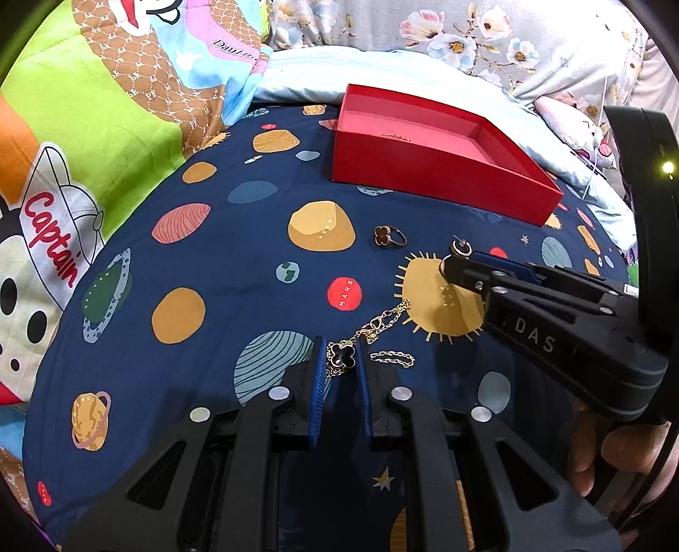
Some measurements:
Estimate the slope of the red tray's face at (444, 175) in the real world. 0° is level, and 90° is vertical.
89 deg
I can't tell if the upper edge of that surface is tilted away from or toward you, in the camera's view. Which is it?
Toward me
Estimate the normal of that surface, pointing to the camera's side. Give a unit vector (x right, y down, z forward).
(-0.07, 0.79, -0.61)
